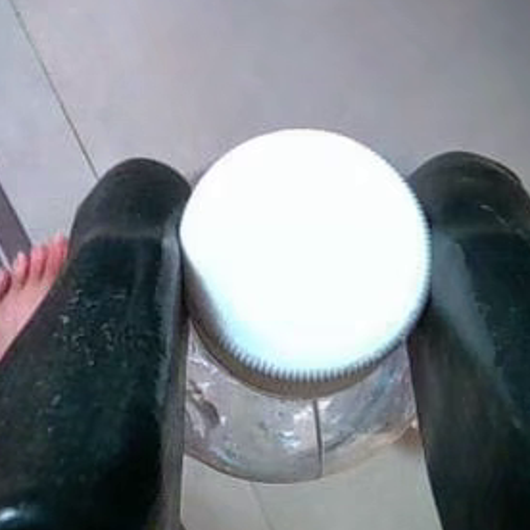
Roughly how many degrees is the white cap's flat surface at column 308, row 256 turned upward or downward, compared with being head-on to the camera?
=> Upward by 16°.
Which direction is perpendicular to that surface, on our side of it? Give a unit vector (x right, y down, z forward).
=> [-0.02, -0.26, -0.96]
